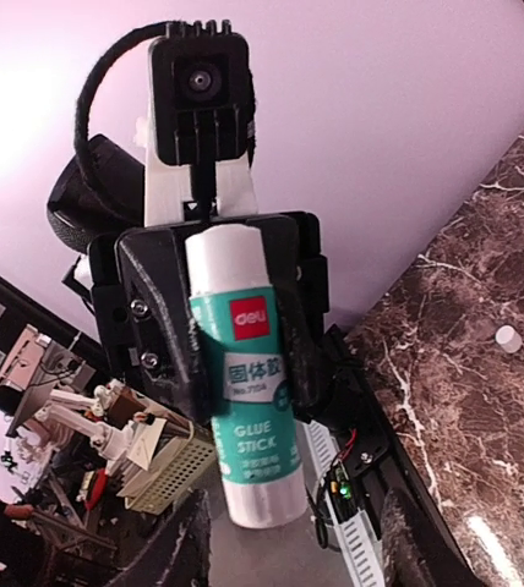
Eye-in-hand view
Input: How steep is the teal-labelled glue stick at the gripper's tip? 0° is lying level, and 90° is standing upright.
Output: 39 degrees
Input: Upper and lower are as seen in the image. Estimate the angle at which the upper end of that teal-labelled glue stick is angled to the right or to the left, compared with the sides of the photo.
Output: 8 degrees to the left
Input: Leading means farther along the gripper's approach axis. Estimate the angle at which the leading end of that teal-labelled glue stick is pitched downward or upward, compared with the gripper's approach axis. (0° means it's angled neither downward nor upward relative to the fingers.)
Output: 64 degrees upward
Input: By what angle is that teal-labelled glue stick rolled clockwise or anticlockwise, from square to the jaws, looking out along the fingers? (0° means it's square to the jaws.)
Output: 8 degrees anticlockwise
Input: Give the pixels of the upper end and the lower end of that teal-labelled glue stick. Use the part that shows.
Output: <226, 224> and <271, 527>
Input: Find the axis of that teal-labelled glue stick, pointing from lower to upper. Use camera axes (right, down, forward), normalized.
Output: x=-0.13, y=-0.99, z=0.03
